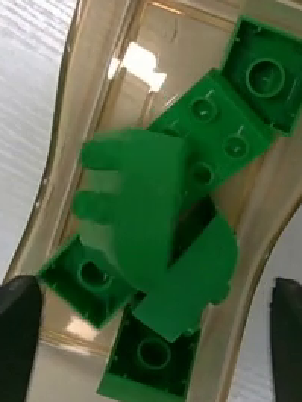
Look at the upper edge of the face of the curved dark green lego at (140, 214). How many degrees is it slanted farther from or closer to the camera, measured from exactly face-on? 14 degrees closer
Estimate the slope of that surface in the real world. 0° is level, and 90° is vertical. 4 degrees
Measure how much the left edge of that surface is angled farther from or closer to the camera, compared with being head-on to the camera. 1 degree farther
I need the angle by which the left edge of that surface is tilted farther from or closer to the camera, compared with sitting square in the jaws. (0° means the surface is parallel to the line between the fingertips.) 2 degrees closer
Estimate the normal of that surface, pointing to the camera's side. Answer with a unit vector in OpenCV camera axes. x=0.00, y=0.22, z=-0.98
